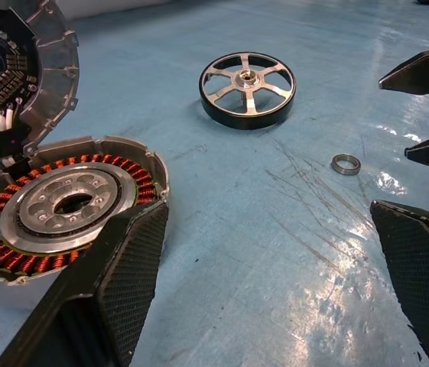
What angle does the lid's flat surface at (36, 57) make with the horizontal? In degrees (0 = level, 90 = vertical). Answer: 86°
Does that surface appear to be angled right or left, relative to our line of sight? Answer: right
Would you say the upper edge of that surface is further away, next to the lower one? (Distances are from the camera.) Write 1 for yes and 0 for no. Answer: 0
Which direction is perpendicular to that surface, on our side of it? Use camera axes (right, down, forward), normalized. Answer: (0.68, 0.52, -0.51)
